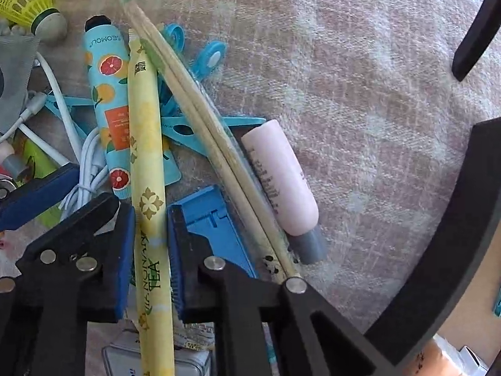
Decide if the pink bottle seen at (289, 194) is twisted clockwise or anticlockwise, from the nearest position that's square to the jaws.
Anticlockwise

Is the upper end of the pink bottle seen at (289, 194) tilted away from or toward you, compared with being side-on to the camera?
Toward

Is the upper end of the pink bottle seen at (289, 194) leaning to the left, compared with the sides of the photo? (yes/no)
Yes

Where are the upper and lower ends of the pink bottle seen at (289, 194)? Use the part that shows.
(257, 126) and (316, 262)

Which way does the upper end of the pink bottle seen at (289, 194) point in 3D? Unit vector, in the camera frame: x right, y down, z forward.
(-0.44, -0.89, -0.15)

